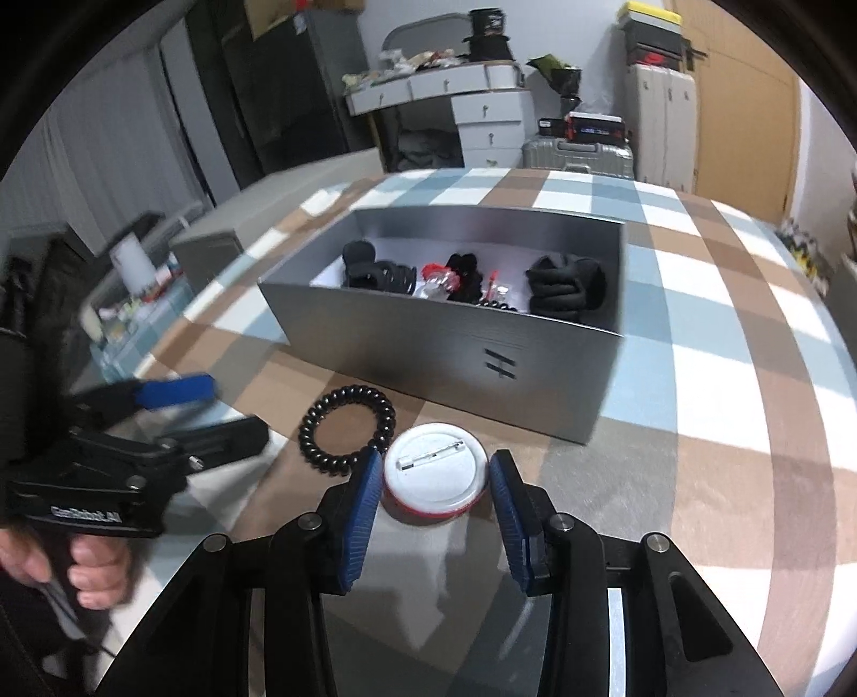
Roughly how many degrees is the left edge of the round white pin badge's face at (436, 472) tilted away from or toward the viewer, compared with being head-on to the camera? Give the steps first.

Normal (right, down, forward): x=-0.10, y=-0.66, z=-0.75
Result: away by 5 degrees

